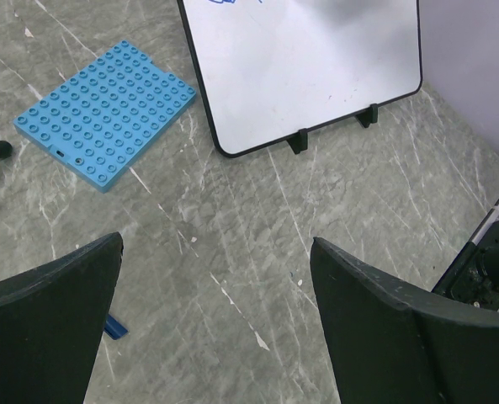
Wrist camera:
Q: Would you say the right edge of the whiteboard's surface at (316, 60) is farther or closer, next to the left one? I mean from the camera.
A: Farther.
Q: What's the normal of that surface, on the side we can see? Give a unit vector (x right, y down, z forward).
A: x=0.59, y=0.17, z=-0.78
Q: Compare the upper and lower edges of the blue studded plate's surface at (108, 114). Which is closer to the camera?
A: Lower.
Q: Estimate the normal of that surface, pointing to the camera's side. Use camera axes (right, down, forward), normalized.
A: x=0.33, y=-0.38, z=-0.86
